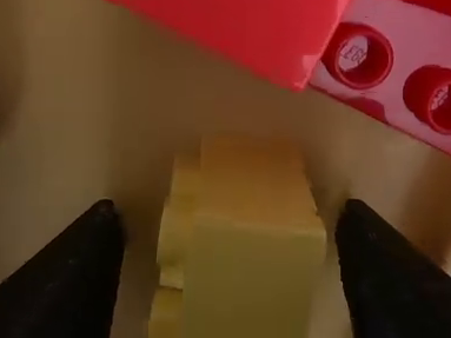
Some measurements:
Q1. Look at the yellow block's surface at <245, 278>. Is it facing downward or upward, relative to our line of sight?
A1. Down.

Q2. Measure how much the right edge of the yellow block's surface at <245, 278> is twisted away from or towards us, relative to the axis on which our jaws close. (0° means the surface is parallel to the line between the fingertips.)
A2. 5 degrees towards.

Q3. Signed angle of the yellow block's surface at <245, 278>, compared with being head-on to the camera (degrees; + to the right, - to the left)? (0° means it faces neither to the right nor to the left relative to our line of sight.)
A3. -3

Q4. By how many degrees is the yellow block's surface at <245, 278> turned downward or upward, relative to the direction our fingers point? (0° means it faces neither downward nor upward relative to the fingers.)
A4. 16 degrees up.

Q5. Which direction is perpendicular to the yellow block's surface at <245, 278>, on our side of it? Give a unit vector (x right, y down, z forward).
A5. x=-0.08, y=0.40, z=-0.91

